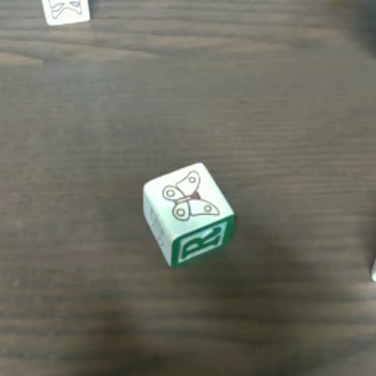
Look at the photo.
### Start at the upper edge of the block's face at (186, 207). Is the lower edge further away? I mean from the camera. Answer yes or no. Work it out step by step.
Normal (right, down, forward): [0.02, -0.52, -0.85]
Result: no

